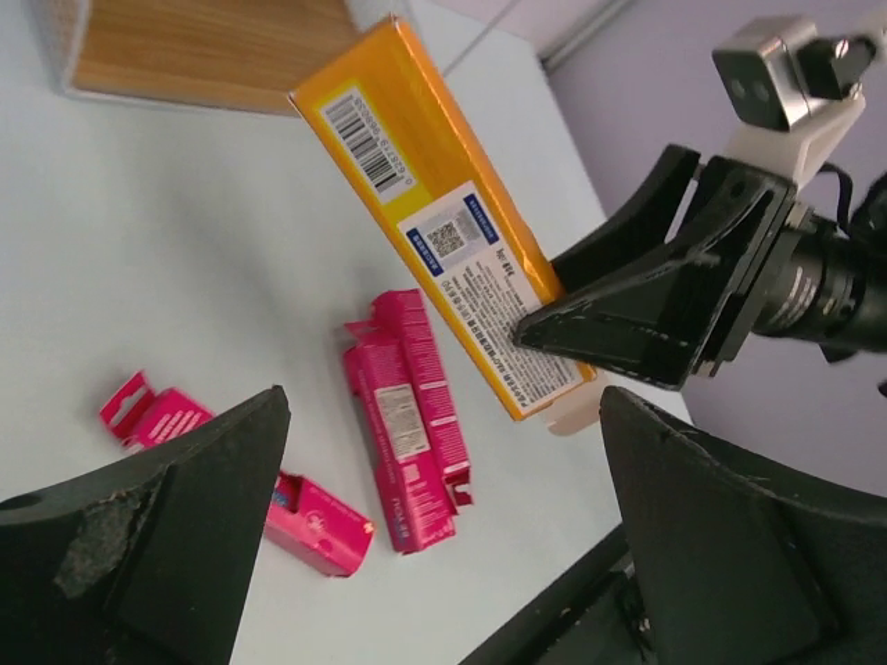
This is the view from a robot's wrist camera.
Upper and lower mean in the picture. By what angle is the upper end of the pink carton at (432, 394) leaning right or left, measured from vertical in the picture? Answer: 18 degrees left
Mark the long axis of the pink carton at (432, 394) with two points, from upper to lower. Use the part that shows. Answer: (398, 288) and (468, 504)
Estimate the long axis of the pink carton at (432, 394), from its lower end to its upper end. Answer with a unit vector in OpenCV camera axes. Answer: [-0.31, -0.94, 0.16]
